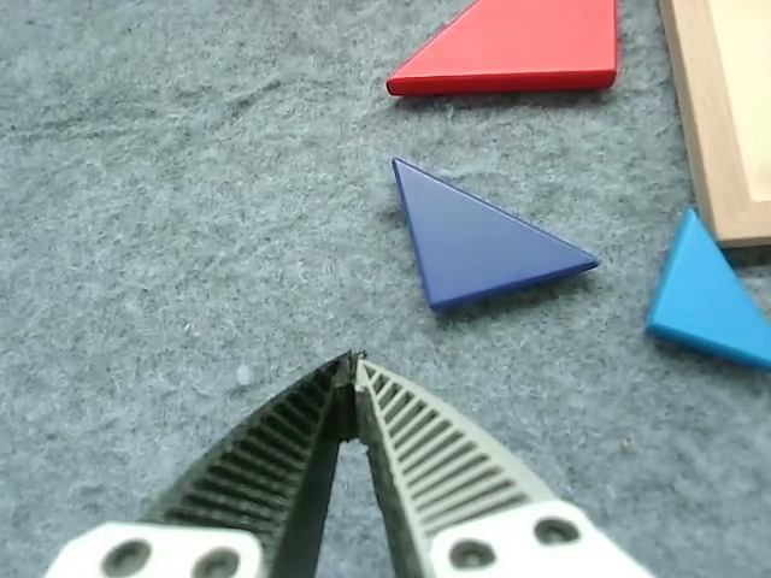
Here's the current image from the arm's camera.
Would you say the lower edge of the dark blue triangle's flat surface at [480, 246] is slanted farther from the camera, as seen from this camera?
No
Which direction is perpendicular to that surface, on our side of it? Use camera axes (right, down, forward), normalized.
(-0.18, -0.22, -0.96)
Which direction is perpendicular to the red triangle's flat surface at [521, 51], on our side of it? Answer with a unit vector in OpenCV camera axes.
(-0.20, -0.25, -0.95)
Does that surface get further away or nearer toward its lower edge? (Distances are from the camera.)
Nearer
